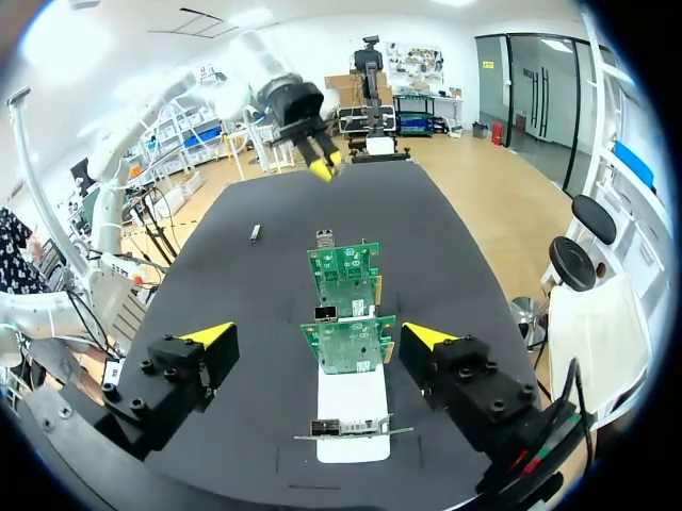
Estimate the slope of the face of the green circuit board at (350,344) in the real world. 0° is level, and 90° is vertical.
89°
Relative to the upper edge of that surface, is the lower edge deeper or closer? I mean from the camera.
deeper
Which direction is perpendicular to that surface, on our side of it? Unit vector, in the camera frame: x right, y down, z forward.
x=0.04, y=0.69, z=-0.73
